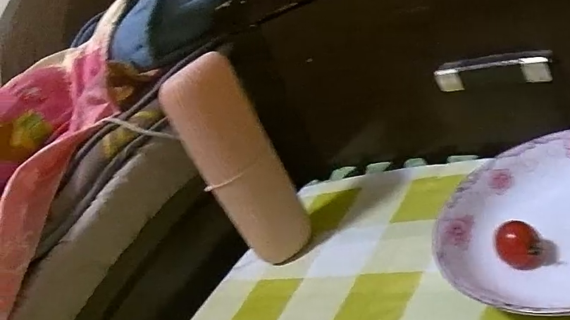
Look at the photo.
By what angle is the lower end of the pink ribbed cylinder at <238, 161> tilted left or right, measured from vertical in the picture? 27 degrees right
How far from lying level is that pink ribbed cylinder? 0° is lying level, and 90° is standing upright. 86 degrees
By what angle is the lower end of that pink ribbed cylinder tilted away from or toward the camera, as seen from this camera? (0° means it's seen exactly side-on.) 17 degrees away
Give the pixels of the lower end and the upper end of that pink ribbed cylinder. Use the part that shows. <292, 258> and <190, 62>
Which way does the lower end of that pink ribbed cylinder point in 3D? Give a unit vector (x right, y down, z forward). (0.44, 0.84, 0.33)
